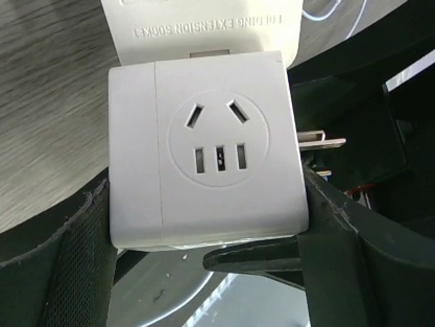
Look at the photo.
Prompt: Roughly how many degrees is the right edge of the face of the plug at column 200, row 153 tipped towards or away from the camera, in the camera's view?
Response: towards by 5°

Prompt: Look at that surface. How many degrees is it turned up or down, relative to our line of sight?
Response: up by 14°

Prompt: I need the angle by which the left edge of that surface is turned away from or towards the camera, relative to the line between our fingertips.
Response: away by 3°

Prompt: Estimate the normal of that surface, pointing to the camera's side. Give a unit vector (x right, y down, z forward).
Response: (-0.05, -0.22, -0.97)

